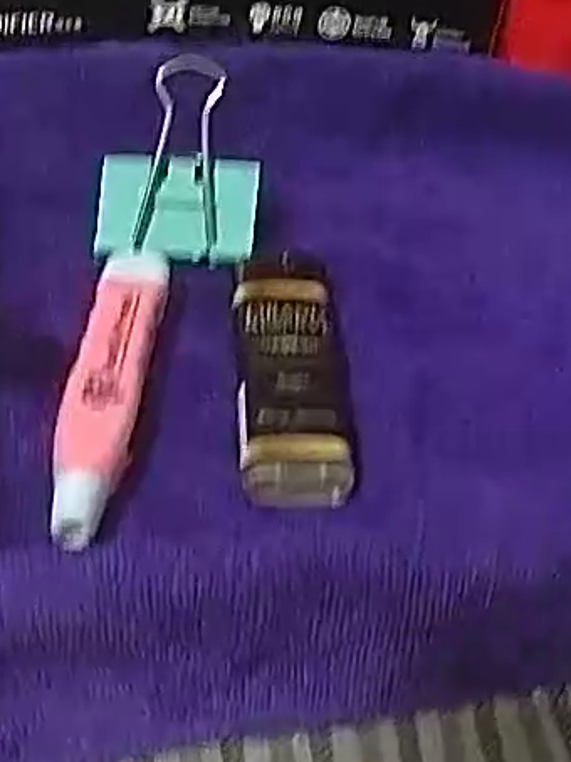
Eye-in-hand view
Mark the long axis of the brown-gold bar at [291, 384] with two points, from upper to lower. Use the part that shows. [280, 258] and [303, 511]
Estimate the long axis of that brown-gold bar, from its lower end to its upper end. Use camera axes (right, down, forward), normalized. x=-0.06, y=-0.66, z=0.75
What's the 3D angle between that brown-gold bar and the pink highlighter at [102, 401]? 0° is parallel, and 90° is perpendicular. 6 degrees
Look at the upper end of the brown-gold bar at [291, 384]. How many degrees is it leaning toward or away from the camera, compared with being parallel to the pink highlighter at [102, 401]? 1 degree away
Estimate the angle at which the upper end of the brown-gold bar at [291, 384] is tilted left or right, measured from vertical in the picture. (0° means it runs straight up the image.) 5 degrees left
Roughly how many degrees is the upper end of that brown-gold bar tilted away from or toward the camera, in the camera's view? 49 degrees away
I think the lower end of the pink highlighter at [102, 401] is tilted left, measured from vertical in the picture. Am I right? yes
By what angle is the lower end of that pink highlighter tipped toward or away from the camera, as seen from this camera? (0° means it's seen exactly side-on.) 47 degrees toward
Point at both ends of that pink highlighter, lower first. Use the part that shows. [71, 548] and [138, 255]
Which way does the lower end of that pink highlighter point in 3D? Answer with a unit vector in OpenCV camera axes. x=-0.04, y=0.67, z=-0.74
